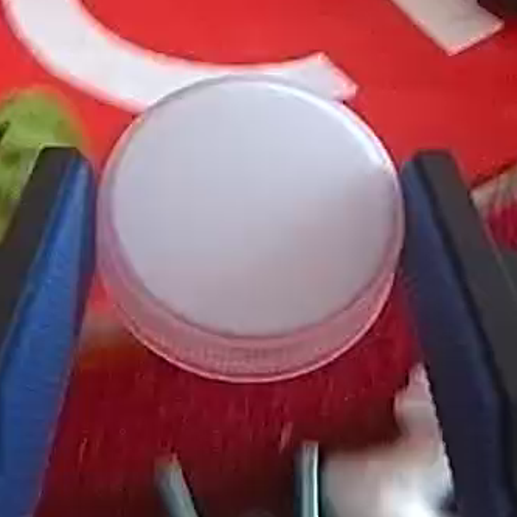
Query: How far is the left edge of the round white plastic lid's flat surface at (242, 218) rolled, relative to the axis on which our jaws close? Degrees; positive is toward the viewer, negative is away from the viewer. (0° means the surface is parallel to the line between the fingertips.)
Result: 3
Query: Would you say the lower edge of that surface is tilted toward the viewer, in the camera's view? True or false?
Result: true
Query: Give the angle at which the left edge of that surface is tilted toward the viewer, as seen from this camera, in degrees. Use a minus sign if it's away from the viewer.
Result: 4
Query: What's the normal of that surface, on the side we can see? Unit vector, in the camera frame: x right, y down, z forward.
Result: (0.07, -0.34, -0.94)
